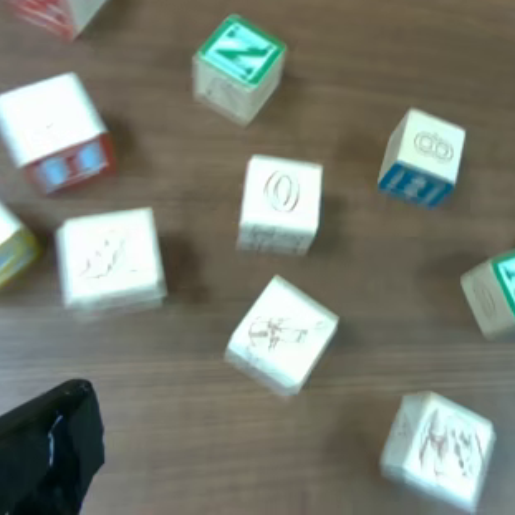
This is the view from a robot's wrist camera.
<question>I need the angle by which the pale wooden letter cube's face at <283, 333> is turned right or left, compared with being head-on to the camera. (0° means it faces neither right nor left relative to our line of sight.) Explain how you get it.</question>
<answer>Normal (right, down, forward): (0.08, -0.30, -0.95)
Result: 7° right</answer>
